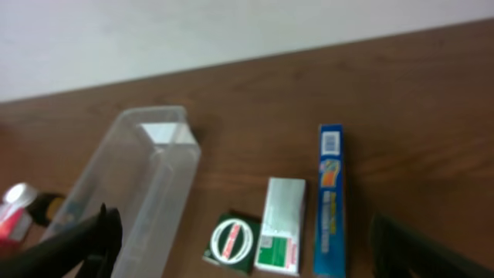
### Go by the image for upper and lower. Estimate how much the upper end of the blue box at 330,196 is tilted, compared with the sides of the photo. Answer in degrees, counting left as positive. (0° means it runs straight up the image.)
-1

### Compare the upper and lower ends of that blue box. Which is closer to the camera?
The lower end.

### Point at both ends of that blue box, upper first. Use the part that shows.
331,124 and 329,277

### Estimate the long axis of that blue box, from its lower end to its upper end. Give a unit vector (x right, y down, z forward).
[0.20, -0.80, 0.57]

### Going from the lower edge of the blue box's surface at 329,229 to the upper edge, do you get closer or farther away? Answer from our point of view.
Farther away.

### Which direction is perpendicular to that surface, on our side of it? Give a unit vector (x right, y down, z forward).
[-0.29, -0.57, -0.77]

